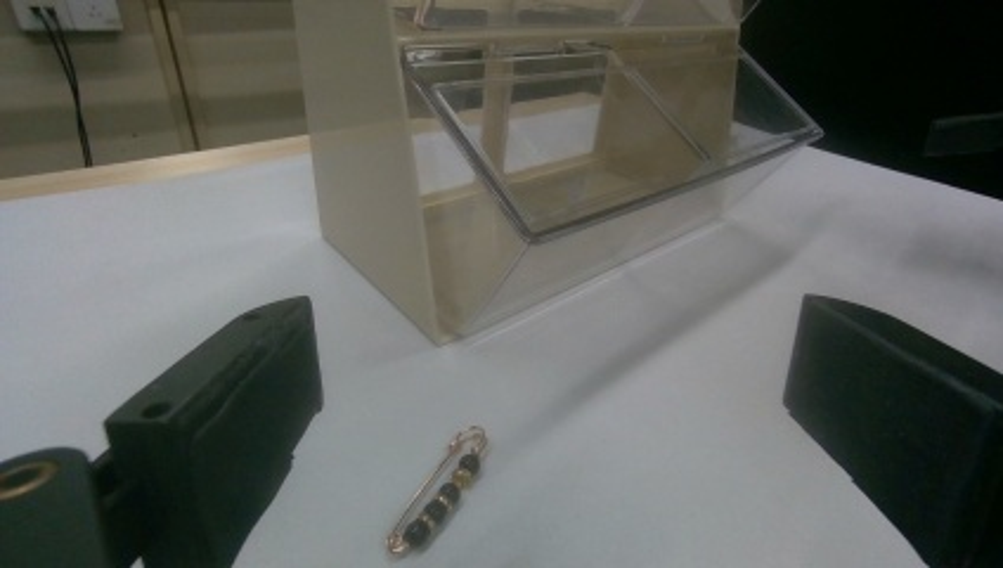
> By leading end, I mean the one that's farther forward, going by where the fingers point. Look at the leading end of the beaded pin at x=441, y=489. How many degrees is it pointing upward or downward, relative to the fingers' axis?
Up by 14°.
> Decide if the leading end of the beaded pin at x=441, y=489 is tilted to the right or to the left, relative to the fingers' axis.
Right.
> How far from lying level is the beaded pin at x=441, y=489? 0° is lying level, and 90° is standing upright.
0°.
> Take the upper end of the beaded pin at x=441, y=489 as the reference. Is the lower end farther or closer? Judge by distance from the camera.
Closer.
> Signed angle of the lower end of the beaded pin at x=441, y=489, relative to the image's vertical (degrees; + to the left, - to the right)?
35
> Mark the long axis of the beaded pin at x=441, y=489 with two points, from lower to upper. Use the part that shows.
x=394, y=555 and x=484, y=429
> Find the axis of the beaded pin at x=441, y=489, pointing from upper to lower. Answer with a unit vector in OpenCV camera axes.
(-0.45, 0.47, -0.76)
